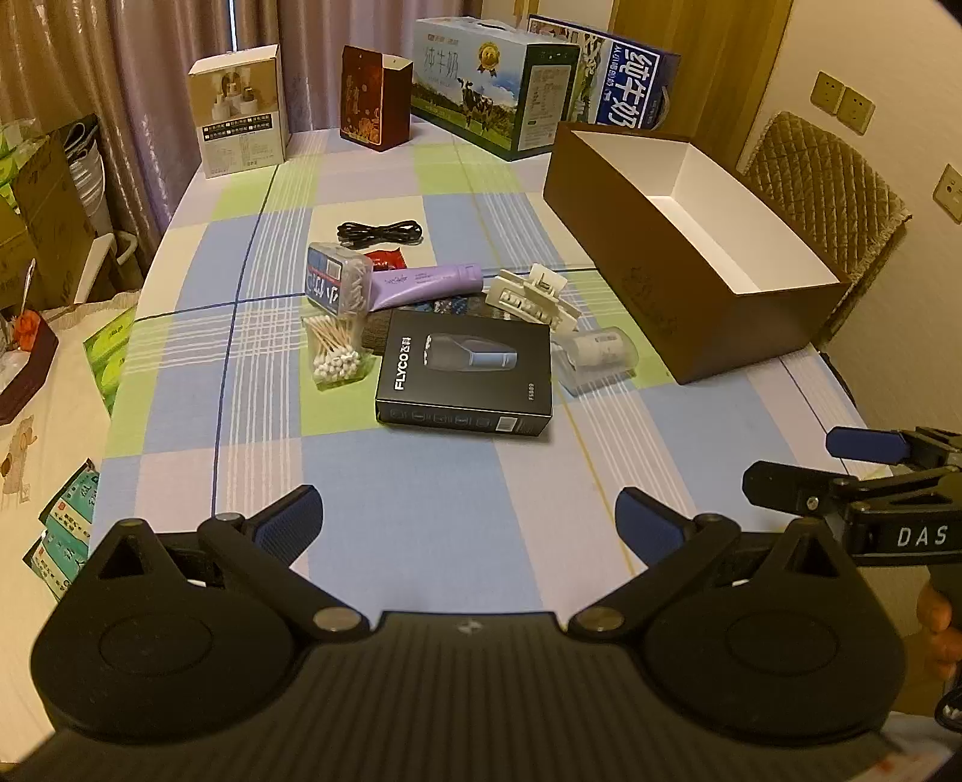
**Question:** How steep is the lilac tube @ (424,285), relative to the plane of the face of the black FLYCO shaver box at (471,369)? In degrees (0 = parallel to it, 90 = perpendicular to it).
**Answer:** 1 degree.

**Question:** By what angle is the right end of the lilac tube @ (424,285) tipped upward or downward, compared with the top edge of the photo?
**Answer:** 8 degrees up.

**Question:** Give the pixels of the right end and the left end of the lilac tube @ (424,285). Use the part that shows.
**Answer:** (483,277) and (366,294)

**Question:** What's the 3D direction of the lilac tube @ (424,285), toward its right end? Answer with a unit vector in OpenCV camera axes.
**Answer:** (0.97, -0.16, 0.15)

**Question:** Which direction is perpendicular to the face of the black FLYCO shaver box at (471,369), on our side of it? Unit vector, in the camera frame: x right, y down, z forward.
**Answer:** (0.10, -0.40, -0.91)

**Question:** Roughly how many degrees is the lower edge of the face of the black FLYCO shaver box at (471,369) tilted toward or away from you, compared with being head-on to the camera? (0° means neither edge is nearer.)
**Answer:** 27 degrees toward.

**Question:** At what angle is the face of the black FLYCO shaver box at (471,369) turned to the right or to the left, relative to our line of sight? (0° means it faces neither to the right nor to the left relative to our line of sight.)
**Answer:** 5 degrees right.

